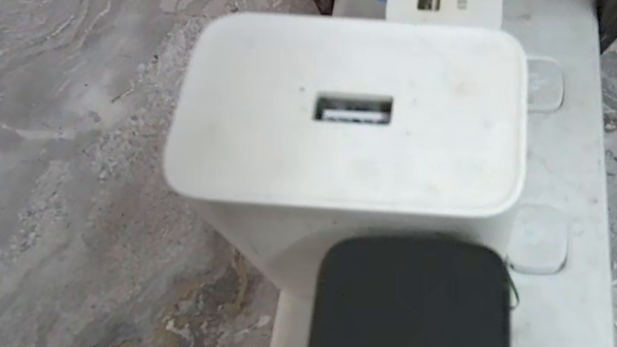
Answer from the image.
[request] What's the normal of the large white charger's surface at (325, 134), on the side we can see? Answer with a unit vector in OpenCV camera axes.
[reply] [-0.28, -0.43, -0.86]
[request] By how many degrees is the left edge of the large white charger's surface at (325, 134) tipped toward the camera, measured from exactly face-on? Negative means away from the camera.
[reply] -17
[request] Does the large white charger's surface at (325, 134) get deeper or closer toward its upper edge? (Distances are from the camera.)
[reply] deeper
